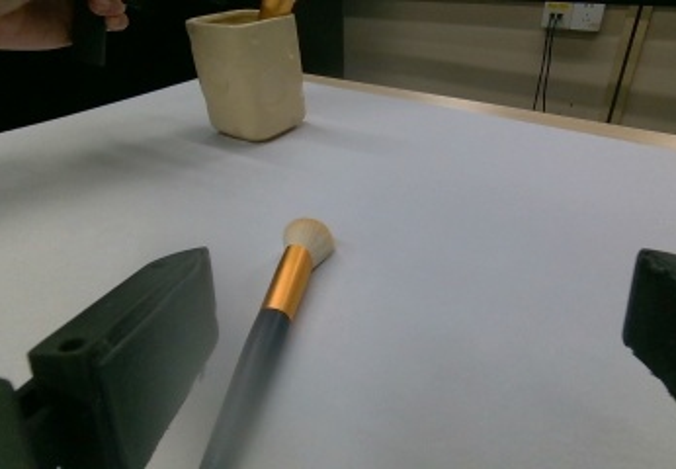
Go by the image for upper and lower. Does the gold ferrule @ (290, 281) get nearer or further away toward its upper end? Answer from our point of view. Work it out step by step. Ends: upper (303, 247); lower (276, 315)
Axis, lower to upper (right, down, forward): x=0.20, y=-0.66, z=0.73
Result: Further away.
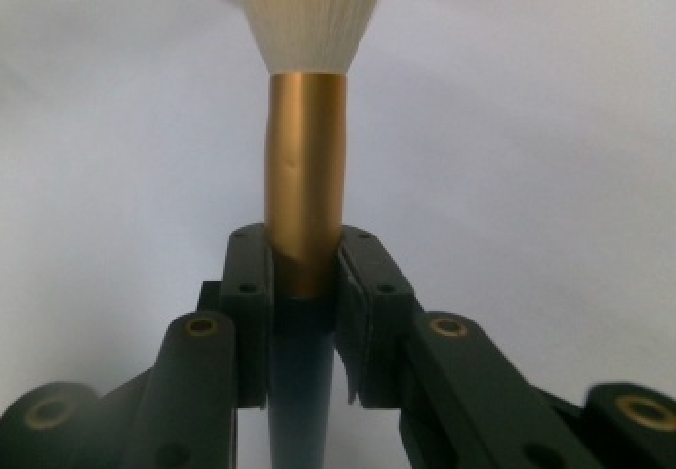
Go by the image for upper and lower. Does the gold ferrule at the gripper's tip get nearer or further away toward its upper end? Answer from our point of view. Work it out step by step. Ends: upper (306, 73); lower (302, 298)
Axis, lower to upper (right, down, forward): x=0.04, y=-0.94, z=-0.35
Result: Nearer.
